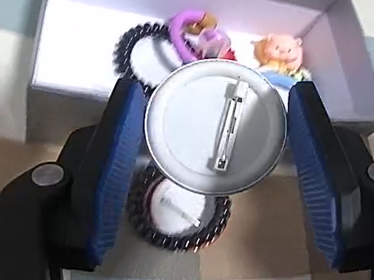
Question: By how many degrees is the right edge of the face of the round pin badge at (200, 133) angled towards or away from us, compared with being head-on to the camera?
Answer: 0°

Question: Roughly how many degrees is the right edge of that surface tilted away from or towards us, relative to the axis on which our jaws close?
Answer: Away by 1°

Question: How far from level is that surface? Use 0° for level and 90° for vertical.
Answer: 24°

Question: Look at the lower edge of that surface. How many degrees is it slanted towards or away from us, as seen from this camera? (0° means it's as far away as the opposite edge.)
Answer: Towards by 10°

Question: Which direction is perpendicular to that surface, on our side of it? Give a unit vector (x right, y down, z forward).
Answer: (-0.02, -0.16, -0.99)

